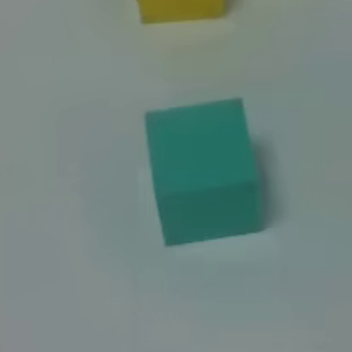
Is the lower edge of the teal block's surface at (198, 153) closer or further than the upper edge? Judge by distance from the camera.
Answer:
Closer.
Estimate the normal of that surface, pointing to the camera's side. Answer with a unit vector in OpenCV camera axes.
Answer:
(-0.10, -0.53, -0.84)
